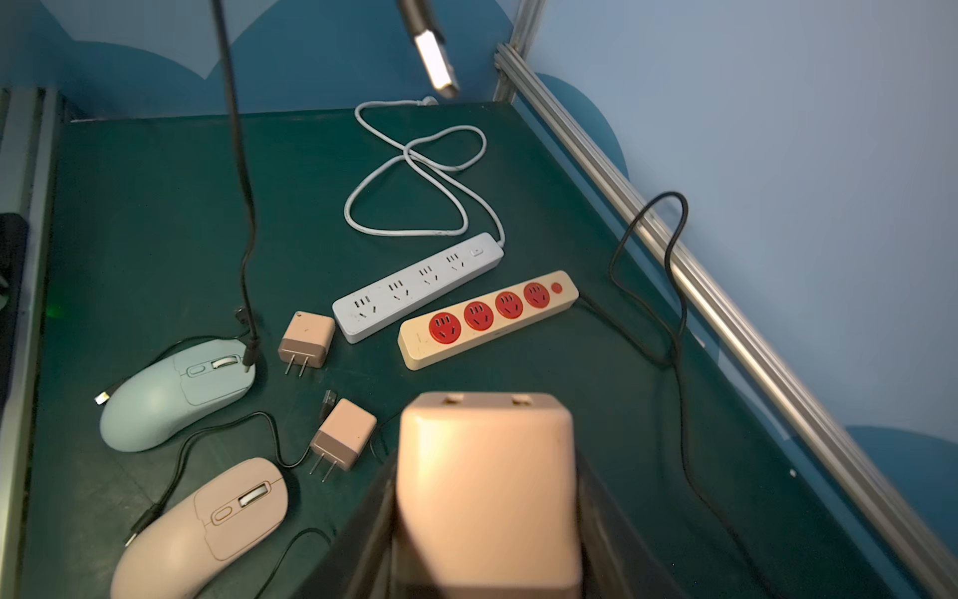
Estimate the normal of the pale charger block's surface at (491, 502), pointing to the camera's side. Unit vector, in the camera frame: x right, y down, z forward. (0.10, -0.24, -0.97)
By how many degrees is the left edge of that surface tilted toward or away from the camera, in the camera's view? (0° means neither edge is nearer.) Toward by 8 degrees
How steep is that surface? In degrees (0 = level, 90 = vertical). 22 degrees
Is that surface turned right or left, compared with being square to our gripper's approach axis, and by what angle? Right by 7 degrees
